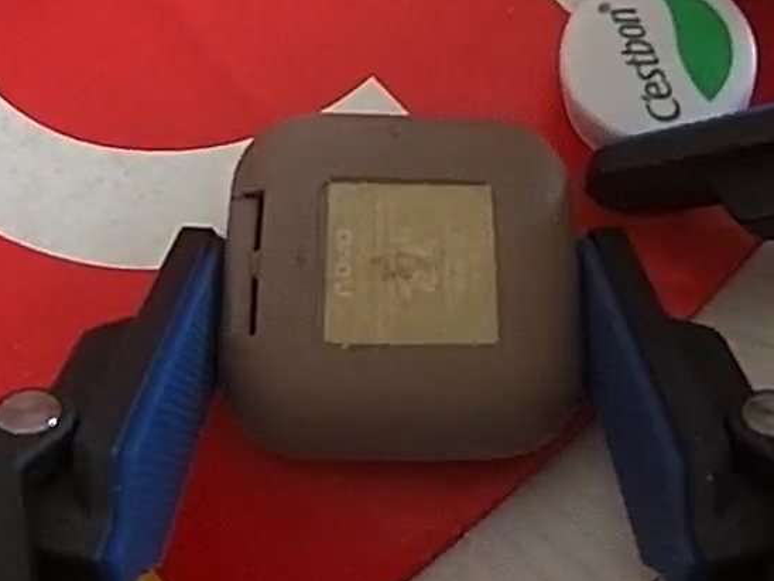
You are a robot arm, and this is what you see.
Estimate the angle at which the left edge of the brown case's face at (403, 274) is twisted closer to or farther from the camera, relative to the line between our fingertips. 0 degrees.
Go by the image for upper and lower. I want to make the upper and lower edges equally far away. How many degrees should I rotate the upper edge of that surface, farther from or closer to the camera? Turn it 15 degrees closer to the camera.
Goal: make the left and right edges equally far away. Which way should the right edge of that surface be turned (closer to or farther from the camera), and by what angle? Turn it 1 degree closer to the camera.
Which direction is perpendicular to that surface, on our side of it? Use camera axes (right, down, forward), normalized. (-0.01, -0.25, -0.97)
